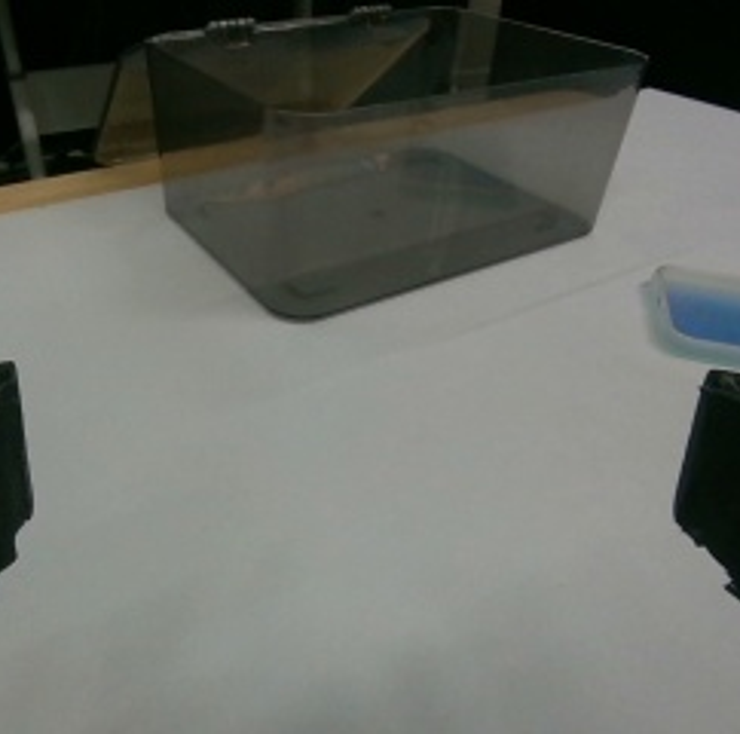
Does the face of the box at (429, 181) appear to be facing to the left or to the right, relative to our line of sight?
right
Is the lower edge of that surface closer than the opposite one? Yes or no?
no
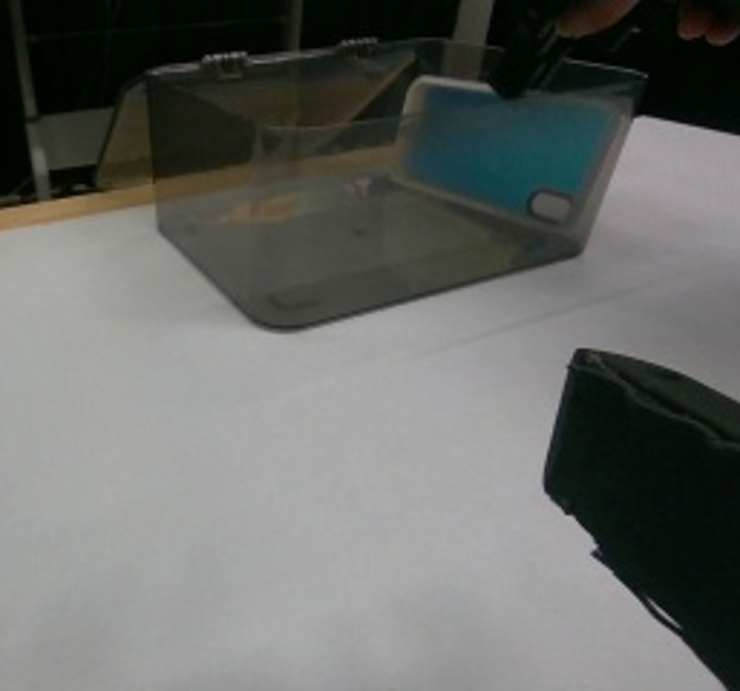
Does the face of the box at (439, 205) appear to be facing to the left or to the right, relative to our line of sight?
right
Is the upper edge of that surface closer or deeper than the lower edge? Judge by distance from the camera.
closer
